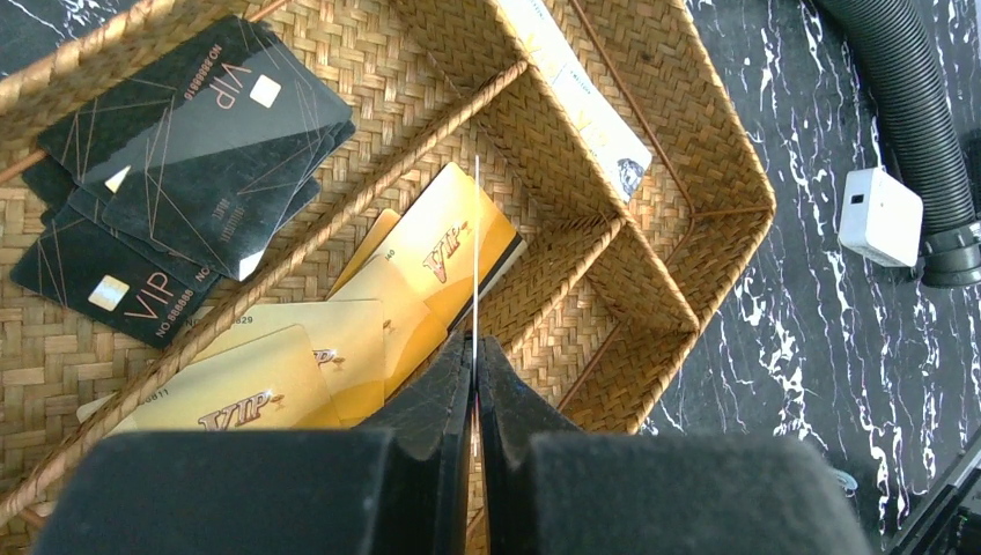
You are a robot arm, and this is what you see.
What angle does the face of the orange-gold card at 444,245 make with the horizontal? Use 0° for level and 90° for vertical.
1 deg
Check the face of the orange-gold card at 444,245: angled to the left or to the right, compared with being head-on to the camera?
Right
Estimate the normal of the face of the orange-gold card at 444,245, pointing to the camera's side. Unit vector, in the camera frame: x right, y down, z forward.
(0.52, 0.04, -0.85)
